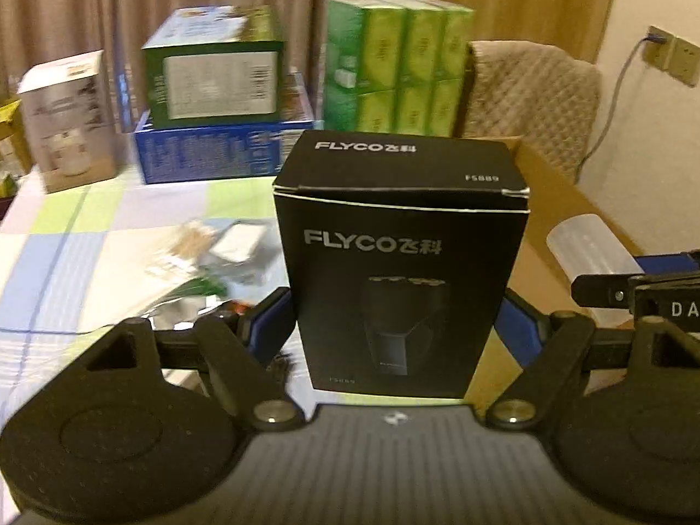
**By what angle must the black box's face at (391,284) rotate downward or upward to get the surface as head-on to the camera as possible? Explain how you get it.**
Normal (right, down, forward): [-0.15, 0.65, -0.75]
Result: Turn it up by 44°.

